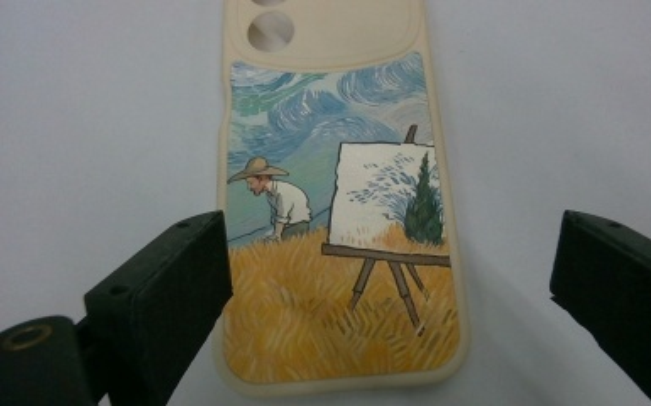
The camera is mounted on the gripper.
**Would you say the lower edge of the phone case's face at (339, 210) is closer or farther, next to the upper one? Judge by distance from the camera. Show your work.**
Normal (right, down, forward): x=-0.08, y=-0.29, z=-0.95
Result: Closer

